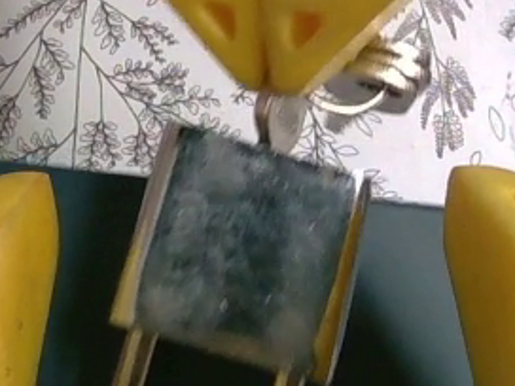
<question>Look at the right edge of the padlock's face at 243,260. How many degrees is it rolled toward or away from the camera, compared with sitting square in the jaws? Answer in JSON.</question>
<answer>{"direction": "away", "degrees": 6}</answer>
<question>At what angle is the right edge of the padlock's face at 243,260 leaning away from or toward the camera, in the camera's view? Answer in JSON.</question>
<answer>{"direction": "away", "degrees": 5}</answer>
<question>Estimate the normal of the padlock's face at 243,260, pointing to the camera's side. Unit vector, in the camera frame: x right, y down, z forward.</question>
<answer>x=0.11, y=-0.03, z=-0.99</answer>
